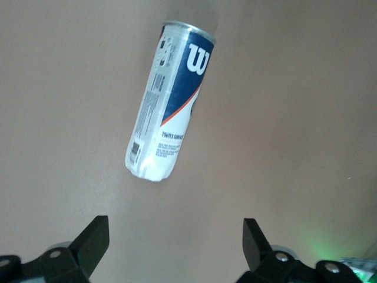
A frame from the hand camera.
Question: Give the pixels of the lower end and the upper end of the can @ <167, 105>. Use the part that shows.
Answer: <145, 179> and <192, 25>

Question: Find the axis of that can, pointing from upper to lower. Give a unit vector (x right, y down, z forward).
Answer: [-0.31, 0.93, 0.21]

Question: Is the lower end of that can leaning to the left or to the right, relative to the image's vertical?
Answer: Left

